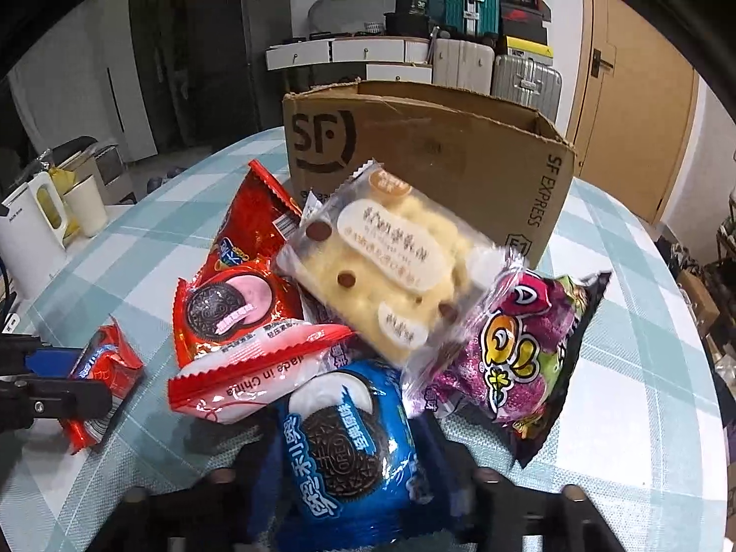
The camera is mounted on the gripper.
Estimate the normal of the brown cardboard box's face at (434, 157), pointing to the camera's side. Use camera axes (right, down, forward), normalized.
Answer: [-0.41, 0.58, -0.70]
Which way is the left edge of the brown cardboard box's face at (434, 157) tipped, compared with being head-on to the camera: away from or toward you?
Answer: Away.
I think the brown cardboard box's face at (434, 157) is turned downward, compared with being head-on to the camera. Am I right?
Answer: Yes.
